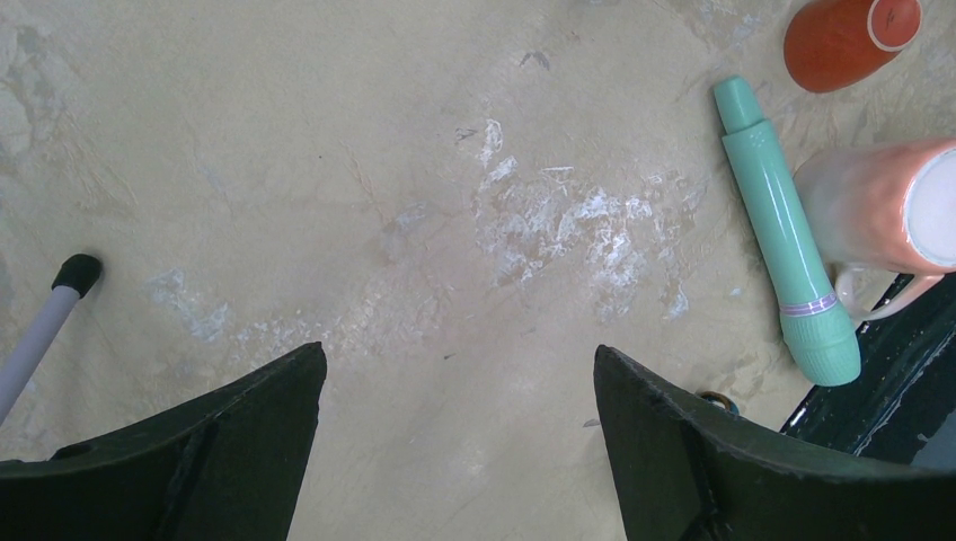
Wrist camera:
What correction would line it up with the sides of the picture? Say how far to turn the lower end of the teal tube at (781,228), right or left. Turn it 20 degrees left
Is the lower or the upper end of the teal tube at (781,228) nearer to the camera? The upper end
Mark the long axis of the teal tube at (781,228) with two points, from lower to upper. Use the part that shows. (837,385) and (727,79)
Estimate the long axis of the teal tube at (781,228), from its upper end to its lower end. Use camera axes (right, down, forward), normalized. x=0.40, y=0.91, z=0.10
